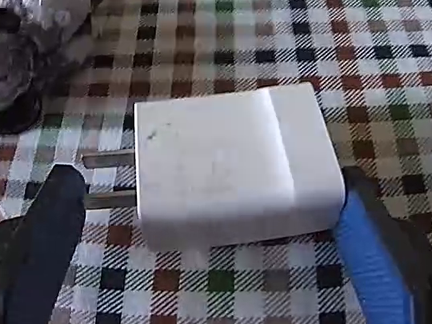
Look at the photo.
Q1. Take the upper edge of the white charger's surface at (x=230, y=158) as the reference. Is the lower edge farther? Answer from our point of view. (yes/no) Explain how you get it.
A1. Normal (right, down, forward): (-0.01, -0.49, -0.87)
Result: no

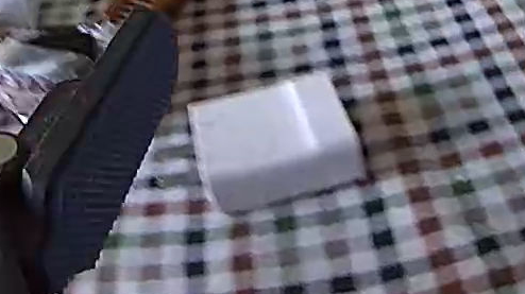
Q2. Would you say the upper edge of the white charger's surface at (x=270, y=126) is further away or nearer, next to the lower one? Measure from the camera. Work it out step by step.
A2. Normal (right, down, forward): (-0.19, -0.63, -0.75)
Result: further away

